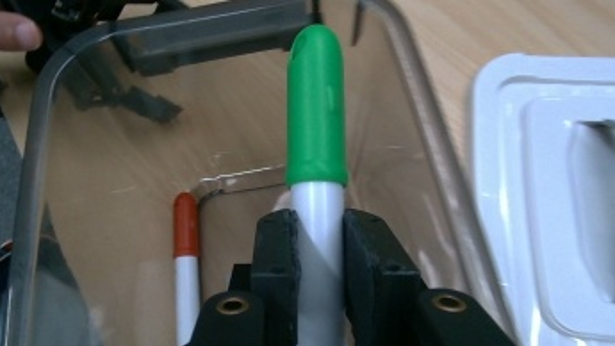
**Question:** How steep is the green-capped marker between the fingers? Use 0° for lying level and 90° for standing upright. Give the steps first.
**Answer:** Ends: upper (318,24); lower (313,186)
Axis, lower to upper (right, down, forward): (0.03, -0.95, 0.31)
Up: (-0.08, -0.45, -0.89)
Result: 9°

